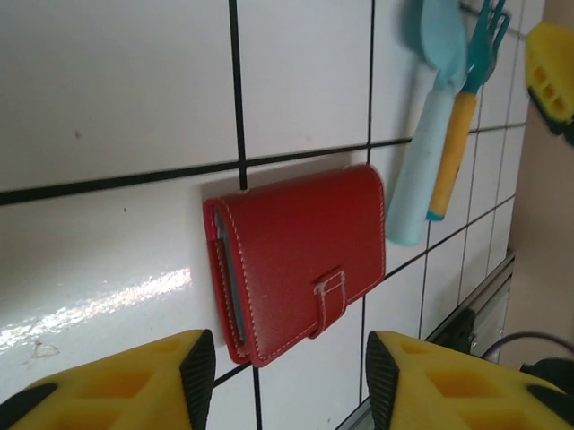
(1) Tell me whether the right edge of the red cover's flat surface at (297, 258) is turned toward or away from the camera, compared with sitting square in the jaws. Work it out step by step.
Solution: Normal (right, down, forward): [0.67, 0.08, -0.74]
Line between the fingertips: [1.00, 0.00, 0.00]
Result: Away.
